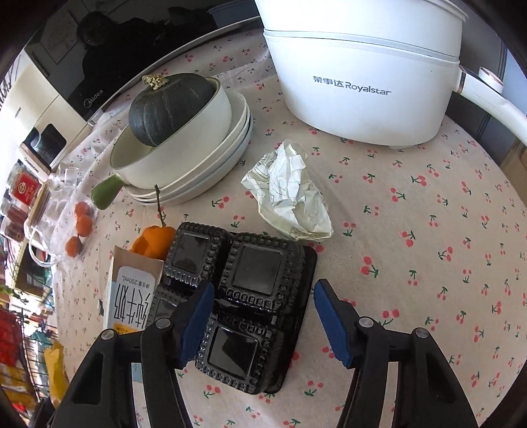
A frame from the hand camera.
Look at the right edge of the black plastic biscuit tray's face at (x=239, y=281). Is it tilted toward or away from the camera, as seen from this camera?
toward

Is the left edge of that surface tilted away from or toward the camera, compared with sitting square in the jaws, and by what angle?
16° away

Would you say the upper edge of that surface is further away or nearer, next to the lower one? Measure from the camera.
further away

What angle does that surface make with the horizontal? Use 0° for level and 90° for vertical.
2°

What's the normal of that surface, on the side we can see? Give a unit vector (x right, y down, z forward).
[-0.28, -0.47, -0.84]

